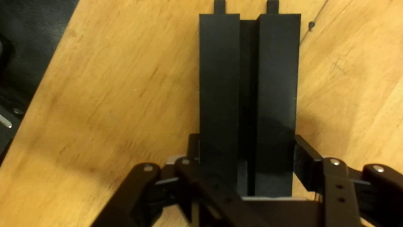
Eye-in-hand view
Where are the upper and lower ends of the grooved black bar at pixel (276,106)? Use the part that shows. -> (280,13) and (272,197)
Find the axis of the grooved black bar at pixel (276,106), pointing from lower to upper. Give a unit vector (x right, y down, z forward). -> [-0.01, -0.99, -0.15]
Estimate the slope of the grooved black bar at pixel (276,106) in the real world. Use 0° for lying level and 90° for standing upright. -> 0 deg
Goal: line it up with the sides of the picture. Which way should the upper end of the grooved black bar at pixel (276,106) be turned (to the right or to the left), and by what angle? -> turn it 2 deg left
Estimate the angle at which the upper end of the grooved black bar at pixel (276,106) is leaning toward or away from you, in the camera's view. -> 8 deg toward
